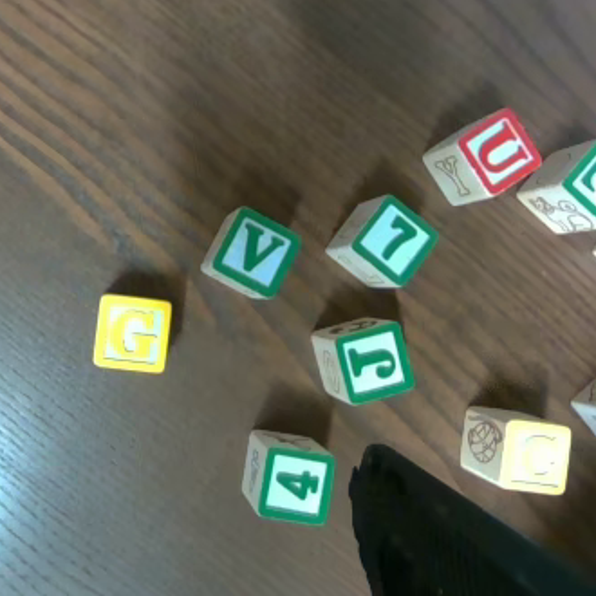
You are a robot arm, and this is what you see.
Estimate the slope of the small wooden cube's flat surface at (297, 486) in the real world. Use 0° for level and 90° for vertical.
1 degree
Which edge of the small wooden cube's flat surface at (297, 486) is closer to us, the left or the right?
Left
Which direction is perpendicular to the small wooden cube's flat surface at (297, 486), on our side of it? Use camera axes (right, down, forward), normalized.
(0.29, 0.01, -0.96)
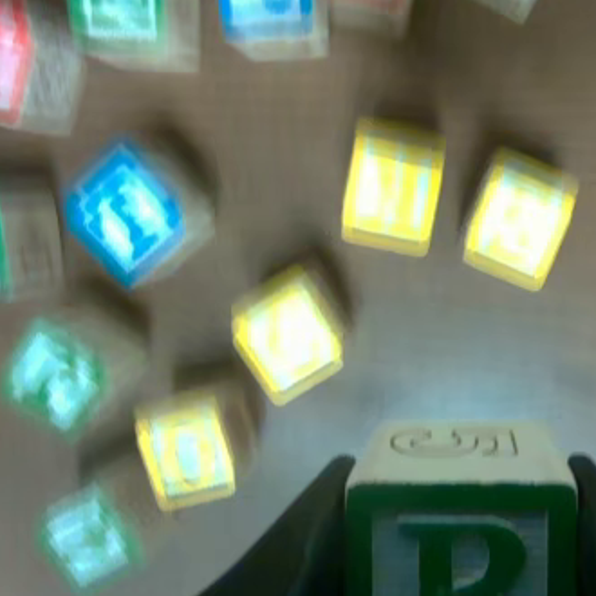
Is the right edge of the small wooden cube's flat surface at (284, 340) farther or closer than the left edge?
Closer
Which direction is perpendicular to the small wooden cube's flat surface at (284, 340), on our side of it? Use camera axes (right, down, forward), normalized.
(-0.21, 0.19, -0.96)
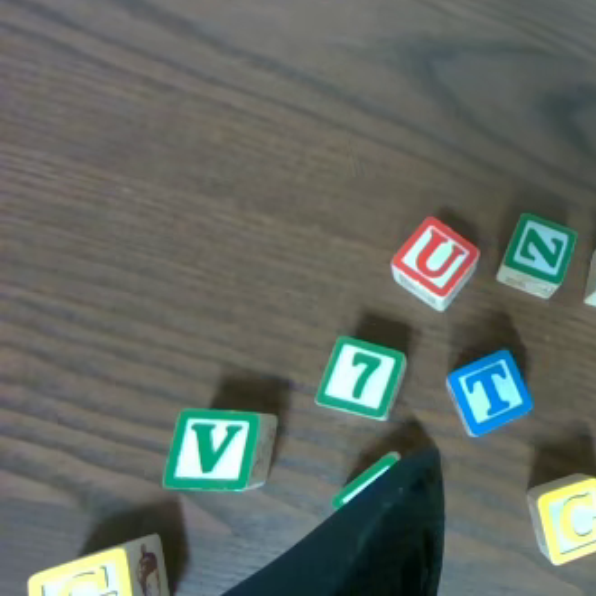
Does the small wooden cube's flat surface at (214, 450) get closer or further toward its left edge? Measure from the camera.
Further
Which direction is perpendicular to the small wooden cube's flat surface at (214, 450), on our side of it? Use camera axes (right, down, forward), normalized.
(-0.19, -0.22, -0.96)
